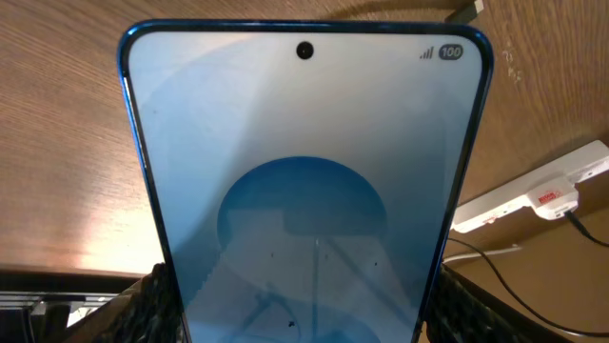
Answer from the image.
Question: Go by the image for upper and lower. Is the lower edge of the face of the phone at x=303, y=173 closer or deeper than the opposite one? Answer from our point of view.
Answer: deeper

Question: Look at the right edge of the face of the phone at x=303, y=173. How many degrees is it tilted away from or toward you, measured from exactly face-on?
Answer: 1 degree toward

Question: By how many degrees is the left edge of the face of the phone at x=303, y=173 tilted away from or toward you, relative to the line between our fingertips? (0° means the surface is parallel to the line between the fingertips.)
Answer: 0 degrees

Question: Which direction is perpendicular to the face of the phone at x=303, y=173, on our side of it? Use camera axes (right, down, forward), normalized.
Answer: (0.00, 0.40, -0.92)

